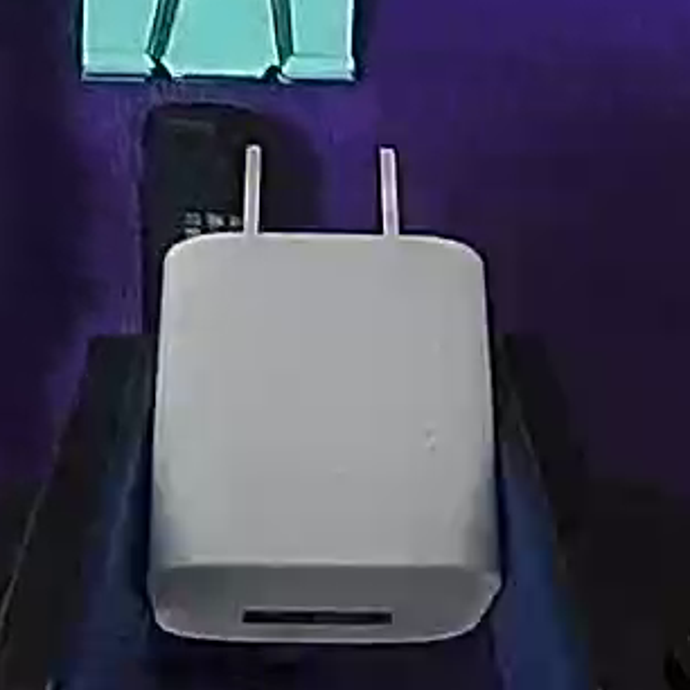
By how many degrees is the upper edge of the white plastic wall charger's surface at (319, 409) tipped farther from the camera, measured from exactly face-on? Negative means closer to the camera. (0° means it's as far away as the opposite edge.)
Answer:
17
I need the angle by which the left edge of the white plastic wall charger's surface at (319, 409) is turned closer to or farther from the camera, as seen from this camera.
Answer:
2° closer to the camera
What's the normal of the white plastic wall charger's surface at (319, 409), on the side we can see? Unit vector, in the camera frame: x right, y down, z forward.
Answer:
x=0.05, y=-0.33, z=-0.94
